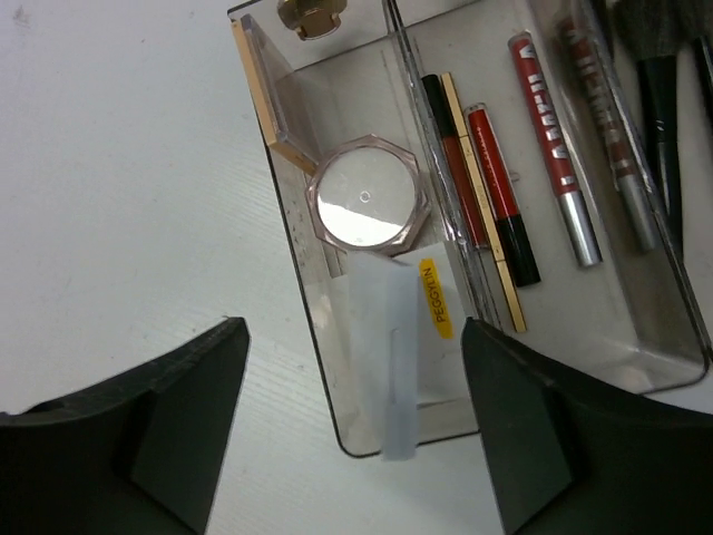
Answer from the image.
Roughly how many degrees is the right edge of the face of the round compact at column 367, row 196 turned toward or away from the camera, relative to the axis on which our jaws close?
toward by 9°

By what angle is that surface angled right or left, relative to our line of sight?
left by 9°

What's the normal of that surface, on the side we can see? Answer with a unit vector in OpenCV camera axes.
(-0.17, -0.05, -0.98)

